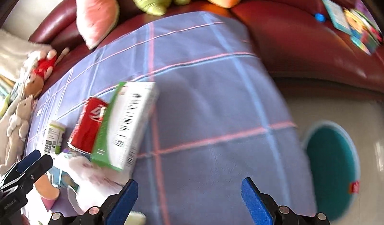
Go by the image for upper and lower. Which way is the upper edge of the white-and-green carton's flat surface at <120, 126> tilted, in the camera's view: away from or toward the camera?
Away.
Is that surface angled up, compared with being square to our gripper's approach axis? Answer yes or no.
Yes.
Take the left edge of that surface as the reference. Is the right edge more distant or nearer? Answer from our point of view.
Nearer.
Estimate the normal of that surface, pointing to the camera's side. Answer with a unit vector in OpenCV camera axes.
x=-0.14, y=-0.49, z=-0.86
